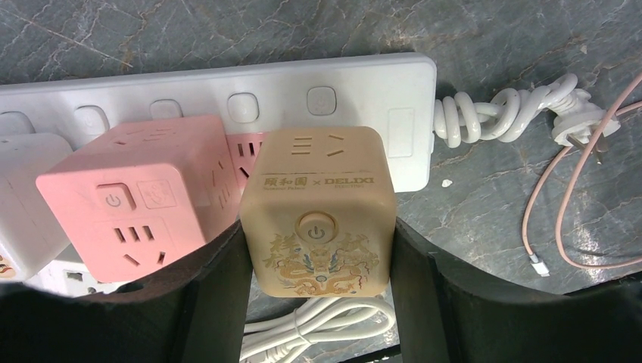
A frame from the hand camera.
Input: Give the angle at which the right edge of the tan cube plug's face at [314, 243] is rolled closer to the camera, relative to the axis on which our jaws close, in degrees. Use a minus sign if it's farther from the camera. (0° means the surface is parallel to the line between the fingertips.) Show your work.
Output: Normal (right, down, forward): (-0.01, 0.42, -0.91)
Line between the fingertips: (1.00, 0.00, -0.01)
Result: 0
